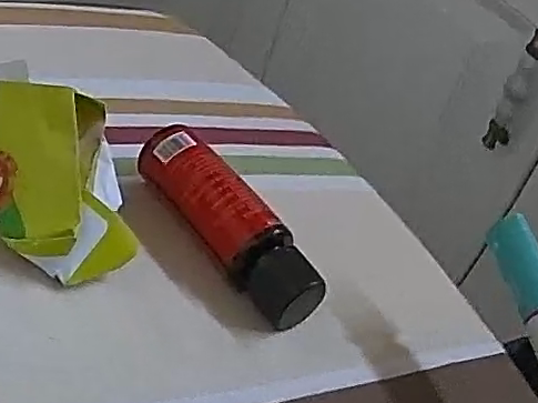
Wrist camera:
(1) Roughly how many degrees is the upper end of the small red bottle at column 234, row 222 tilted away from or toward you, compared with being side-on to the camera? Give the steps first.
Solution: Ends: upper column 154, row 133; lower column 307, row 316
Axis, lower to upper (right, down, forward): [-0.62, -0.67, 0.41]
Result: Away from me by 25 degrees
